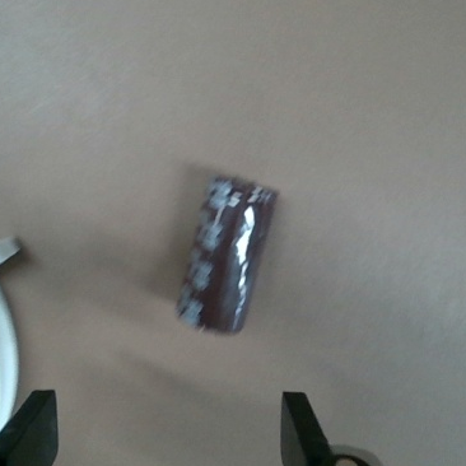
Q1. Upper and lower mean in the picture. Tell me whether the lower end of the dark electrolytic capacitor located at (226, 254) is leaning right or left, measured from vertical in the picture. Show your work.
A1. Ends: lower (210, 331); upper (242, 179)
Result: Left

